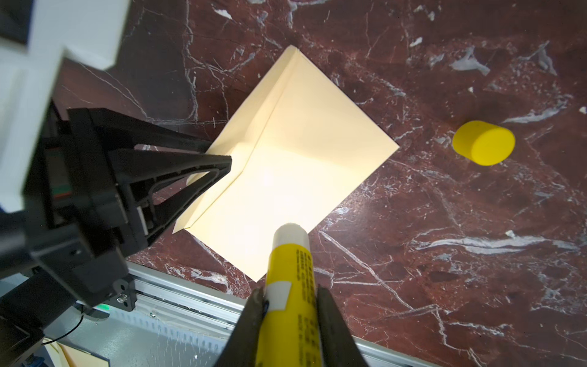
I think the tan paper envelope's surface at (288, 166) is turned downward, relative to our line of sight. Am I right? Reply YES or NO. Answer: YES
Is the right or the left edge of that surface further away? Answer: Left.
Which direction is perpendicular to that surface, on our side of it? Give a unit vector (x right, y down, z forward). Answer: x=-0.13, y=0.43, z=-0.89
